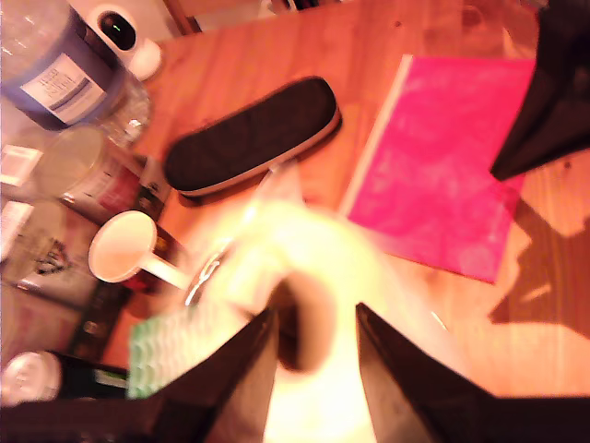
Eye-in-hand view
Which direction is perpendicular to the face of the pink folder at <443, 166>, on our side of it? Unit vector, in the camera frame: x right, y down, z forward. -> x=-0.37, y=-0.45, z=-0.81
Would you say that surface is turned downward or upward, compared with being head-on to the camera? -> up
